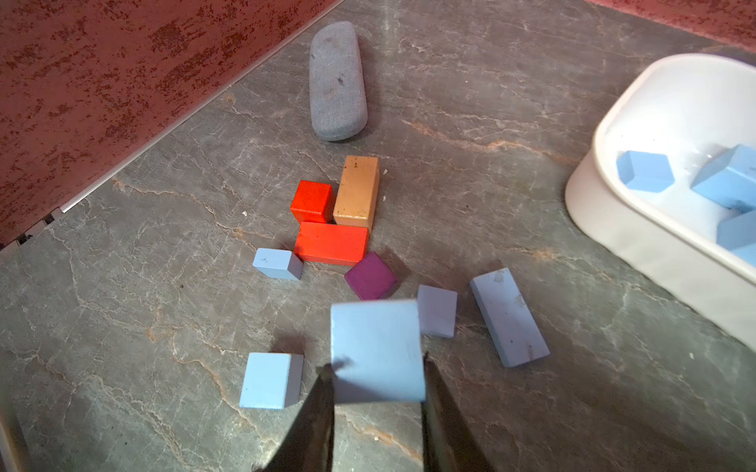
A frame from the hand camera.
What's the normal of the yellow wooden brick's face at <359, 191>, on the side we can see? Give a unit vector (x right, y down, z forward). [-0.05, -0.41, -0.91]
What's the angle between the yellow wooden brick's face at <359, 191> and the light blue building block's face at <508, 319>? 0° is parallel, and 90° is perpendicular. 2°
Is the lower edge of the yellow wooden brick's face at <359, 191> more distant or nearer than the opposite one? nearer
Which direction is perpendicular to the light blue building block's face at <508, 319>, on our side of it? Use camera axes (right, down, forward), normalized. [-0.08, -0.41, -0.91]
